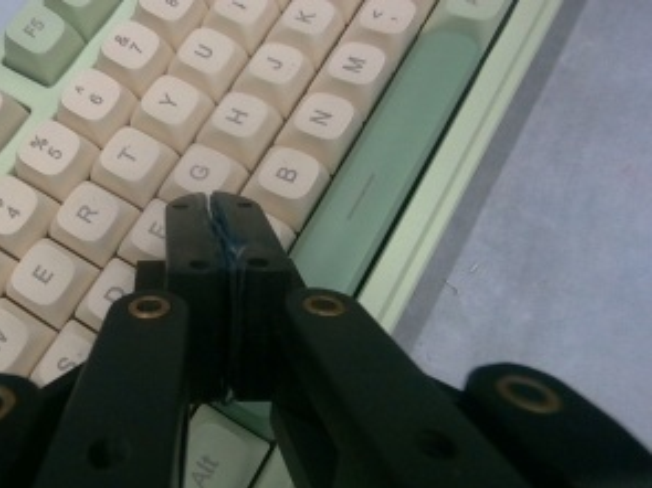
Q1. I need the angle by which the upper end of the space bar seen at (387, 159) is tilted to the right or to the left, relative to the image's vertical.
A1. 29° right

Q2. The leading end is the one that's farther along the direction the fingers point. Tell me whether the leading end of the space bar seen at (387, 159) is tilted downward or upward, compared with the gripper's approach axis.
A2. Up

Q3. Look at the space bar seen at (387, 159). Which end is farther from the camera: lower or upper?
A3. Upper

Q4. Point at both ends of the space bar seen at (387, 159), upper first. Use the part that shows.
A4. (476, 0) and (316, 287)

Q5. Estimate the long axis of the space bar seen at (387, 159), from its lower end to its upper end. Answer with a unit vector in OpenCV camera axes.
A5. [0.44, -0.81, 0.40]

